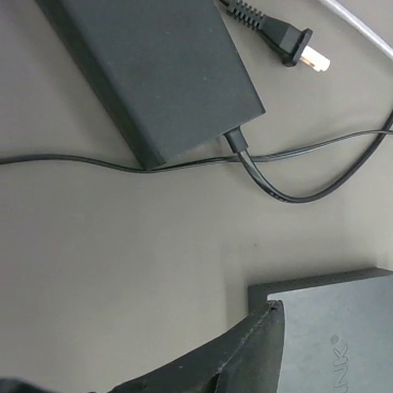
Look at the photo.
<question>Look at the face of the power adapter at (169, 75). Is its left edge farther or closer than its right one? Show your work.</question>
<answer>Normal (right, down, forward): x=0.28, y=0.02, z=-0.96
Result: closer</answer>
